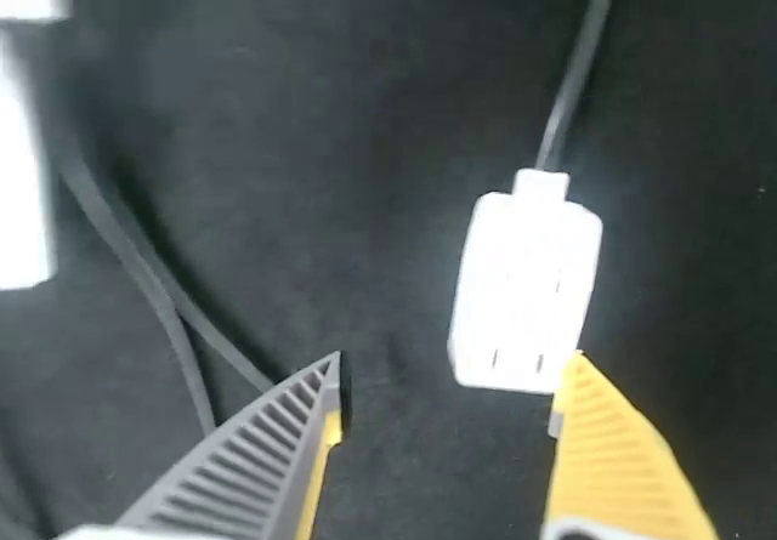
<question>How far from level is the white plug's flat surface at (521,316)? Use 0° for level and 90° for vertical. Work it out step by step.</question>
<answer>Normal (right, down, forward): (-0.03, 0.21, -0.98)
Up: (0.01, 0.36, -0.93)
Result: 9 degrees</answer>
